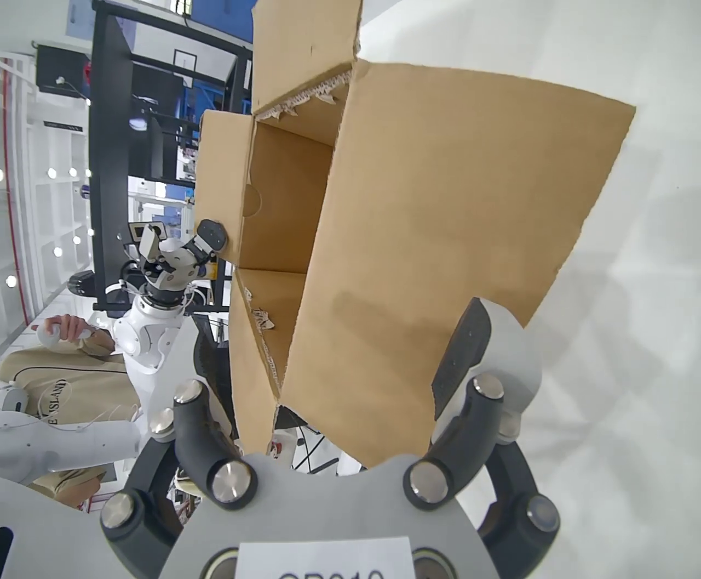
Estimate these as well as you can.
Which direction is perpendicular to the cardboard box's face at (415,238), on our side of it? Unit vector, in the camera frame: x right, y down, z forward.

(-0.44, 0.22, -0.87)

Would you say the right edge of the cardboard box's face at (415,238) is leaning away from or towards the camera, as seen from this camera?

Towards.

